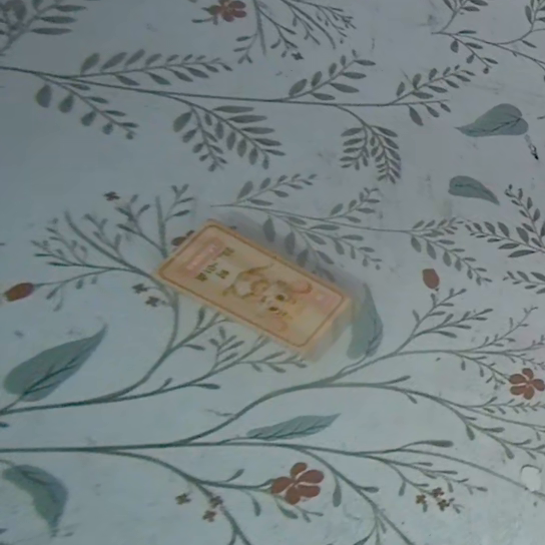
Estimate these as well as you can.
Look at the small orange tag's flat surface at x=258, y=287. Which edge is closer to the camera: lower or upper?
lower

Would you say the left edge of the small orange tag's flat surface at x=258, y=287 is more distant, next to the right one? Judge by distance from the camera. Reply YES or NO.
YES

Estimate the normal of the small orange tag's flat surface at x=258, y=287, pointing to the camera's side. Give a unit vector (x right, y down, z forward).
x=-0.30, y=-0.35, z=-0.89

